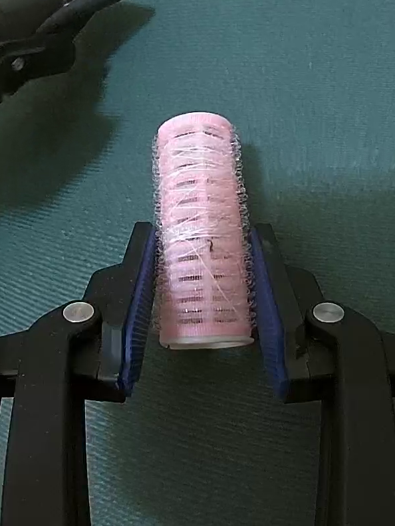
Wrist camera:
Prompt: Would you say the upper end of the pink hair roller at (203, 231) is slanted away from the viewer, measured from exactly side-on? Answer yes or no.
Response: Yes

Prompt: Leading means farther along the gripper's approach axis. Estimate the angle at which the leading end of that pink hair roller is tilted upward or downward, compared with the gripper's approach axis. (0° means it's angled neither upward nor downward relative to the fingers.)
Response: Upward by 44 degrees

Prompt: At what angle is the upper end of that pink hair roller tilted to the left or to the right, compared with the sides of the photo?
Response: To the left by 3 degrees

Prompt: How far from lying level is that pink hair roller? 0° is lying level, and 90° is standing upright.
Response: 8 degrees

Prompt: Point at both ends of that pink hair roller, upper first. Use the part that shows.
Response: (197, 112) and (209, 348)

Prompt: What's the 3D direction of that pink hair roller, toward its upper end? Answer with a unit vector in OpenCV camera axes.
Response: (-0.04, -0.98, 0.22)

